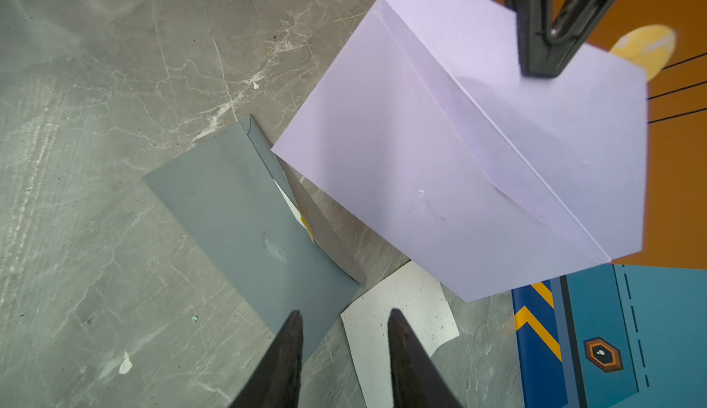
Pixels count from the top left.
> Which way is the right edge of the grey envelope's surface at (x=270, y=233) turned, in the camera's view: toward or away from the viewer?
Away.
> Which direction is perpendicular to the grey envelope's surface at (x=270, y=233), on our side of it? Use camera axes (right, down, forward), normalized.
(0.56, -0.08, -0.82)
